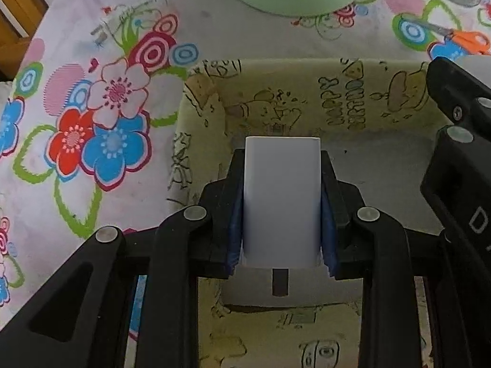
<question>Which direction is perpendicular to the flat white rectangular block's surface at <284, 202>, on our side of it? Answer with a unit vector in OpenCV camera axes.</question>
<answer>[-0.09, 0.00, -1.00]</answer>
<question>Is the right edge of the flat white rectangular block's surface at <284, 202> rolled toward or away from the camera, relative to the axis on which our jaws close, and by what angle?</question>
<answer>0 degrees</answer>
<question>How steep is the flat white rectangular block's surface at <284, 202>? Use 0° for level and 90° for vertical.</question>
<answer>11 degrees</answer>
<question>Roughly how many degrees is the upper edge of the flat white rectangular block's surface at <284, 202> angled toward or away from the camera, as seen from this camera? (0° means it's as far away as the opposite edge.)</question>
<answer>Toward by 4 degrees</answer>
